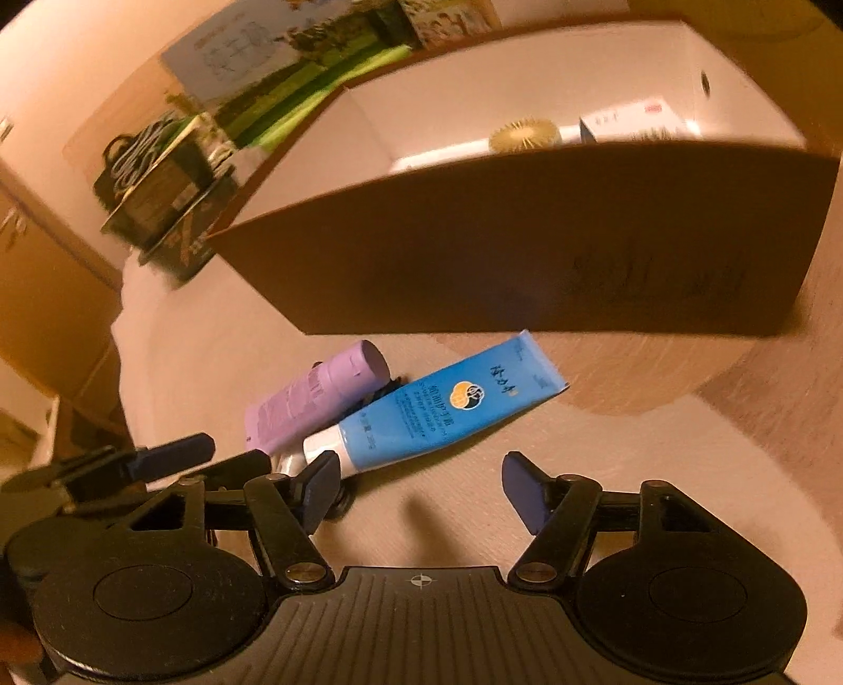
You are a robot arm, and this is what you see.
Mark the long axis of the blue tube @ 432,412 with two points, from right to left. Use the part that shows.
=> 557,360 and 305,461
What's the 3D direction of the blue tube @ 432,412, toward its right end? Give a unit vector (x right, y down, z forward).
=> (0.92, -0.34, 0.18)
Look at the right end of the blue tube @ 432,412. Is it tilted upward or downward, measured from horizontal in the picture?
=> up
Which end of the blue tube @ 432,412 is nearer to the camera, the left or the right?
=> left
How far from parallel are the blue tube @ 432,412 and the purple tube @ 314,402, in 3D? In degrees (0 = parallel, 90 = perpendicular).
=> 33 degrees
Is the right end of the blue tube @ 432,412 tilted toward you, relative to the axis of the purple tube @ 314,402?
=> no
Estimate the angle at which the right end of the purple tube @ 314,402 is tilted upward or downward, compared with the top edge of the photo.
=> 32 degrees up
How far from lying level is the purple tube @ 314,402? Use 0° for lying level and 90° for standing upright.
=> 11 degrees
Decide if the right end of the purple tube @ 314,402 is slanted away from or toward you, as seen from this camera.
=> toward
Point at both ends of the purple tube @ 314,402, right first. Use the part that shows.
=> 384,358 and 244,445
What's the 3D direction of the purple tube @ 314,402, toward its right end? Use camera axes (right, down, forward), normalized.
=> (0.80, -0.48, -0.36)
